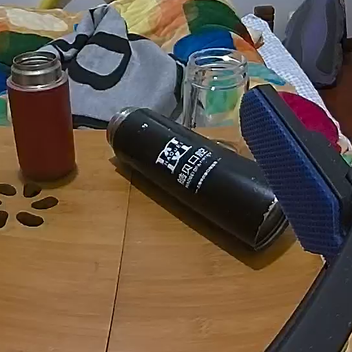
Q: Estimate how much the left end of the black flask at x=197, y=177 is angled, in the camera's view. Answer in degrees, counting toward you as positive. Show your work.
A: Ends: left x=111, y=120; right x=285, y=230
Axis, right to left (right, down, forward): [-0.67, -0.48, 0.57]
Result: -34
